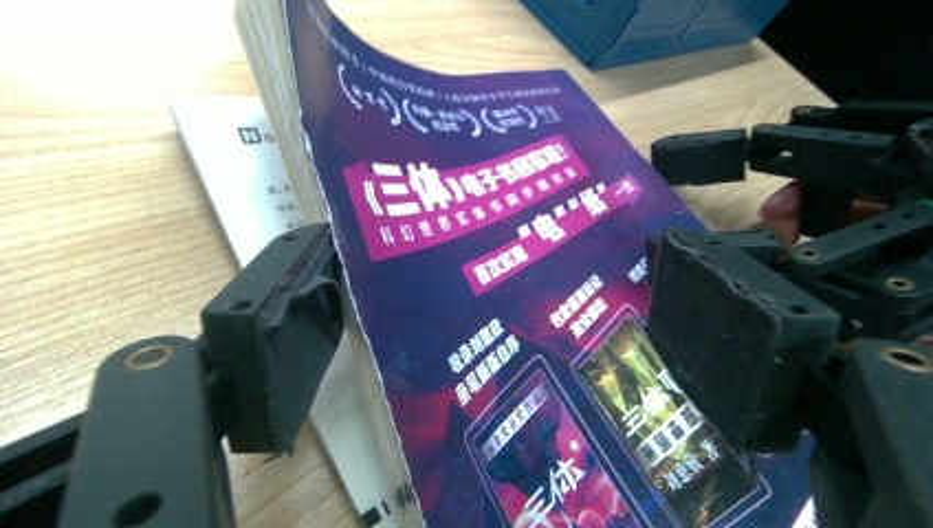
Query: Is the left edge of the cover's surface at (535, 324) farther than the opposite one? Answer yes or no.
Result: No
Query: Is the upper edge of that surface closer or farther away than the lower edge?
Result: Farther away
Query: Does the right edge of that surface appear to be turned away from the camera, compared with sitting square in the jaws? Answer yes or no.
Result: Yes
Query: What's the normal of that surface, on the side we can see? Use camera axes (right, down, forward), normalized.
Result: x=0.39, y=-0.53, z=-0.75
